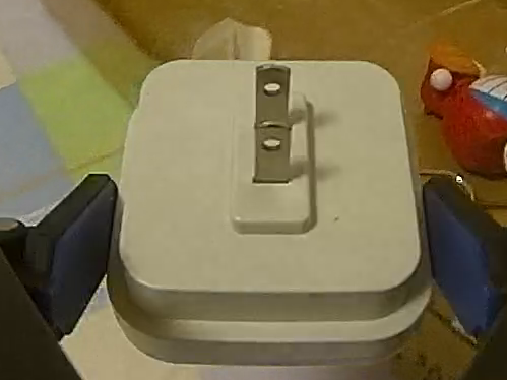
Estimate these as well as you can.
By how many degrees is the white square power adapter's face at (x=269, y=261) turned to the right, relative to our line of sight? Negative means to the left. 1
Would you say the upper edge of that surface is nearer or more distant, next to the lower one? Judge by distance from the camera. more distant
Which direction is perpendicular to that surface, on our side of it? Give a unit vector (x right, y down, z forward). (0.00, -0.53, -0.85)
